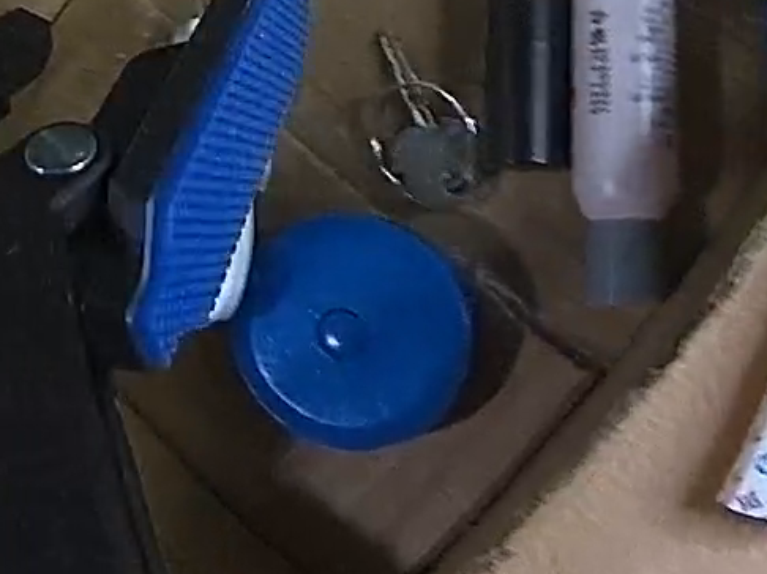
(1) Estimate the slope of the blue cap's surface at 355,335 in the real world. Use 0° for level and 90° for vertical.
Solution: 2°
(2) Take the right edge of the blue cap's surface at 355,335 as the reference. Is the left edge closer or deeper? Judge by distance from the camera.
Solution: Deeper
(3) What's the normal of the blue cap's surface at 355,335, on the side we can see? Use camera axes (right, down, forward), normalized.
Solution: (-0.28, -0.02, -0.96)
